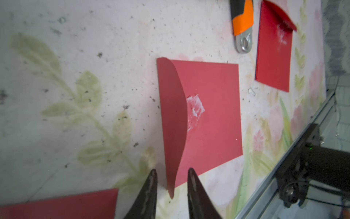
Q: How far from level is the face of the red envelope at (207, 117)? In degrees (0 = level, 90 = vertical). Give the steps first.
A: Normal (right, down, forward): [0.50, 0.05, -0.86]
Up: [0.50, 0.05, -0.87]
Result: 1°
